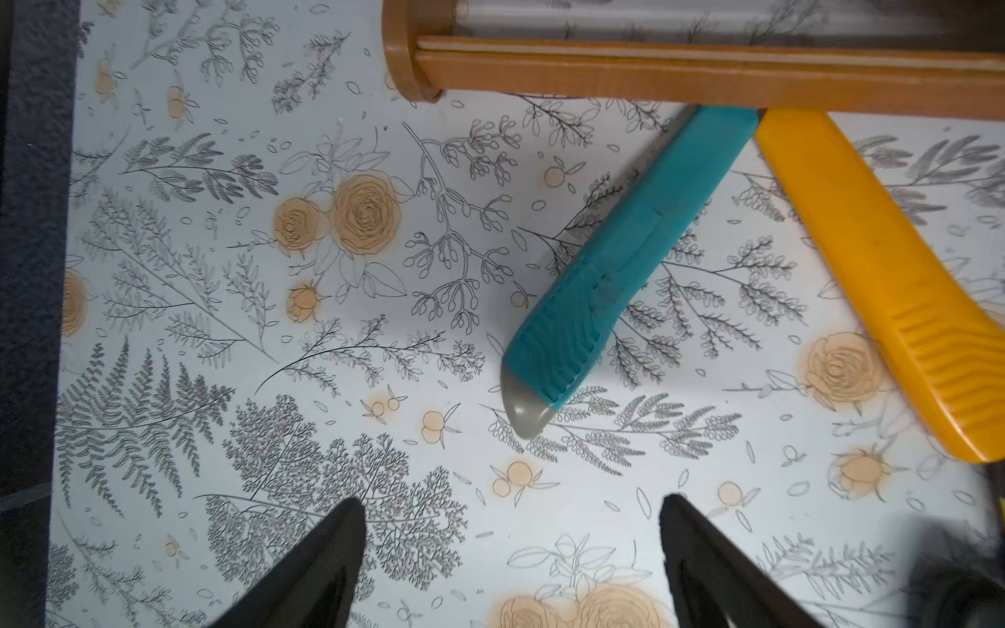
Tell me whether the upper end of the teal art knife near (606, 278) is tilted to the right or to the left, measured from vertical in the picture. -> Right
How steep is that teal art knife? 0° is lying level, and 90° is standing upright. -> 2°
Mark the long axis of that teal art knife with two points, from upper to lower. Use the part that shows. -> (736, 97) and (503, 422)
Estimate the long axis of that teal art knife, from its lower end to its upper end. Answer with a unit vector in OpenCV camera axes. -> x=0.59, y=-0.80, z=-0.10
